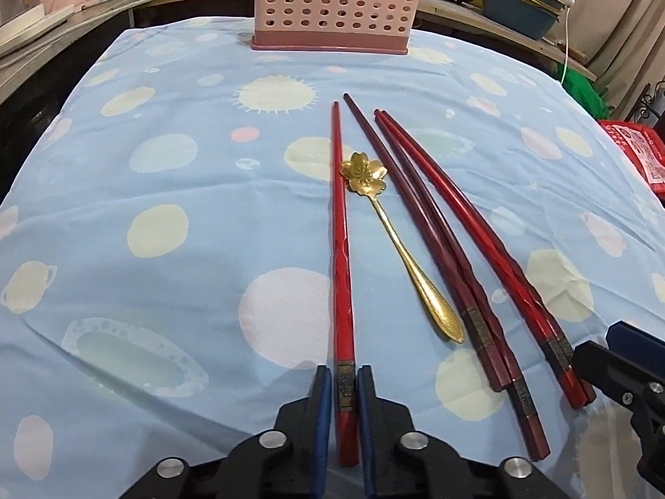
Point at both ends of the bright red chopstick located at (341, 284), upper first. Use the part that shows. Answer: (334, 101) and (349, 467)
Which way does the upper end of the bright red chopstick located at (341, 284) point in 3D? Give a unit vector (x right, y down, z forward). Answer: [-0.02, -0.79, 0.61]
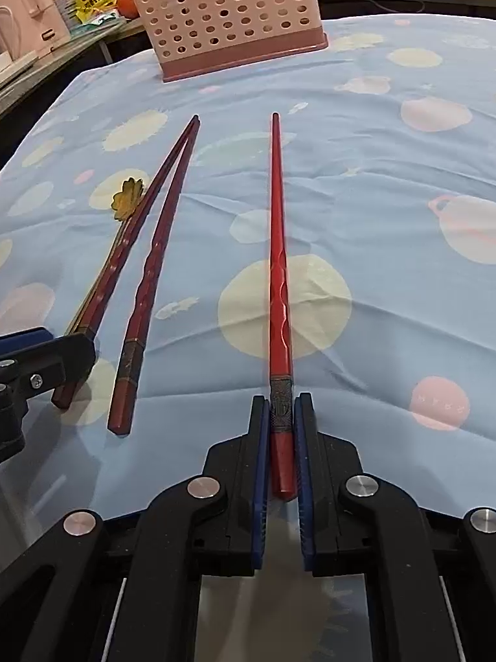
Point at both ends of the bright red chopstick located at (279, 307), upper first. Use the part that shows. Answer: (274, 113) and (284, 501)
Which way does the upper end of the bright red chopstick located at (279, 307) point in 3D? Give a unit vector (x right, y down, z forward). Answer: [0.03, -0.81, 0.59]
